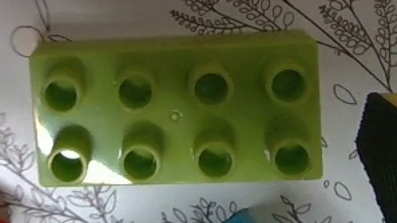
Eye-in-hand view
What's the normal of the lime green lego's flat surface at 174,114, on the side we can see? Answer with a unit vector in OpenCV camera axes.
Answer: x=0.06, y=0.40, z=-0.92
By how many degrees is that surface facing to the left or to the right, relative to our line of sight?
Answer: right by 1°
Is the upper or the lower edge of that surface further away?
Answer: lower
